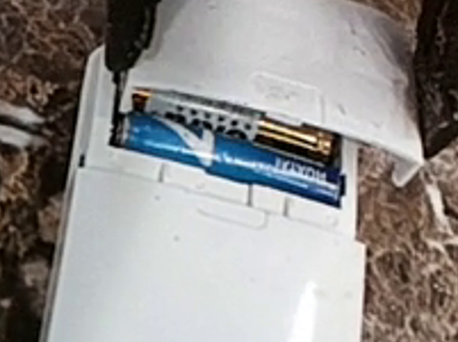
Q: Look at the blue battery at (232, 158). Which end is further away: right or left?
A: right
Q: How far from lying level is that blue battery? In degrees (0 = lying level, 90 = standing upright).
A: 1°
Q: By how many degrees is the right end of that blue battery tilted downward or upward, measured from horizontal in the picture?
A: 16° down
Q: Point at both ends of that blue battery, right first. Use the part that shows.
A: (343, 192) and (119, 130)
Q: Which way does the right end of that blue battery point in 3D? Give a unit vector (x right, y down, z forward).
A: (0.94, 0.24, 0.26)
